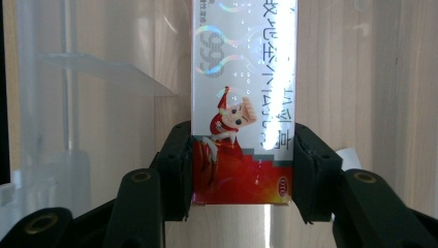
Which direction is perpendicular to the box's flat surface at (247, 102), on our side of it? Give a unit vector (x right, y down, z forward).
x=-0.01, y=0.06, z=-1.00
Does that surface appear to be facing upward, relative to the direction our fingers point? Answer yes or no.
yes
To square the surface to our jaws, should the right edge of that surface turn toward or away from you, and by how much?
turn it away from me by 1 degree
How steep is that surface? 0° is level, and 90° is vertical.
2 degrees
